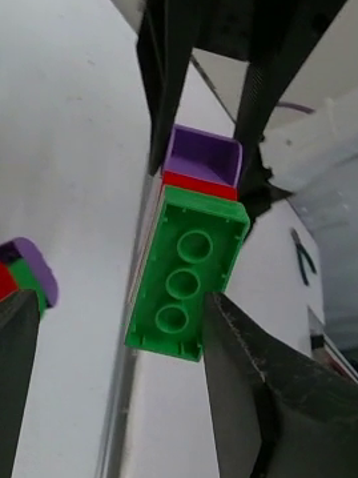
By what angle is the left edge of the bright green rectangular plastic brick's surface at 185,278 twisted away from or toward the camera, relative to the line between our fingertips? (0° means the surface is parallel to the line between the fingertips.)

4° away from the camera

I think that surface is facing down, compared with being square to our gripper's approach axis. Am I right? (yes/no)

no

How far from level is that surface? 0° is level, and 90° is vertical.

73°

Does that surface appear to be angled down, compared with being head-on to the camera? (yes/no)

yes

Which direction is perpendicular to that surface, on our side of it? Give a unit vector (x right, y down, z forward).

[-0.01, 0.41, -0.91]

